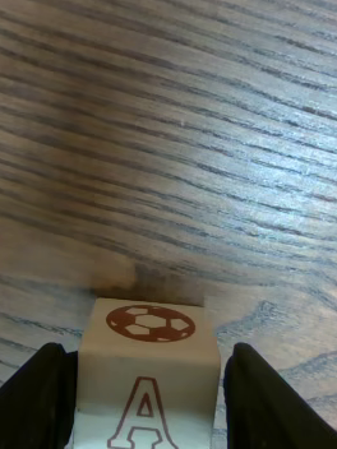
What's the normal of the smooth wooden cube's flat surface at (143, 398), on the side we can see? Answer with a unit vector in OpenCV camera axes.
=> [0.04, 0.05, -1.00]
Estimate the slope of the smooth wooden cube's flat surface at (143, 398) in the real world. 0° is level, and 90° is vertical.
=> 7 degrees
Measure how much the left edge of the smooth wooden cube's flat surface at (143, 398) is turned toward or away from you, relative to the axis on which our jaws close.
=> 2 degrees away from me
